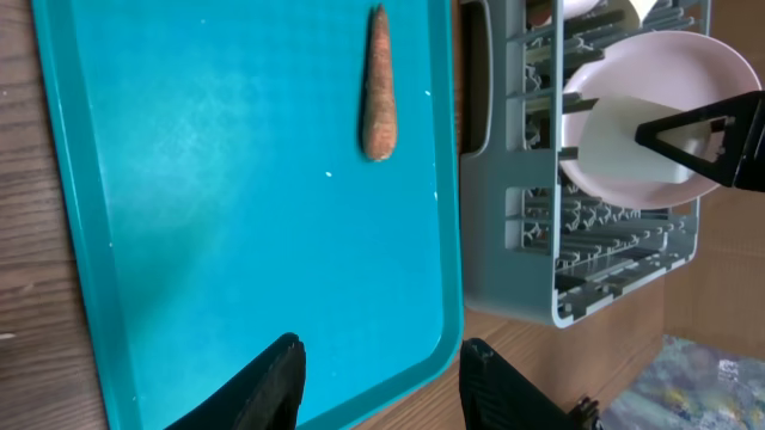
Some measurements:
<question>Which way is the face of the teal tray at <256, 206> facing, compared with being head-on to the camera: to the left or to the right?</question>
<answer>to the right</answer>
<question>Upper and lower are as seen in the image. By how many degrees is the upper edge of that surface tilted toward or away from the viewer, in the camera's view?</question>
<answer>toward the viewer by 3°</answer>
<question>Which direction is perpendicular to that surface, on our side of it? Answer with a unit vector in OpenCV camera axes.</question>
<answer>x=0.63, y=0.06, z=-0.78</answer>
